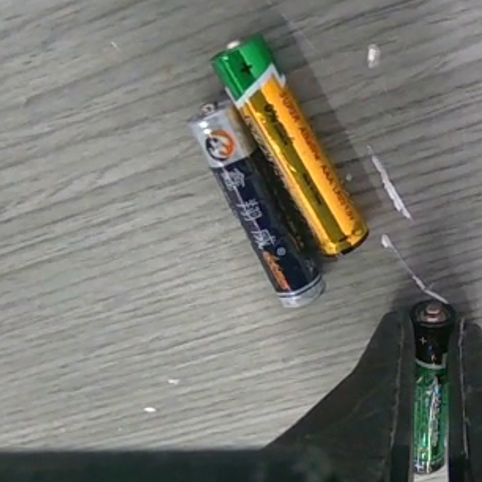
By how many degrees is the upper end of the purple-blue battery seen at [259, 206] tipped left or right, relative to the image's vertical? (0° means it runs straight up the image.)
27 degrees left.
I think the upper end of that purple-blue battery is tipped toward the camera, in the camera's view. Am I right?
Yes.
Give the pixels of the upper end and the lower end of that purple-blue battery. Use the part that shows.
[207, 104] and [309, 302]
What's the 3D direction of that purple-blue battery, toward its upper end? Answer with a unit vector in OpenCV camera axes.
[-0.44, -0.85, -0.30]
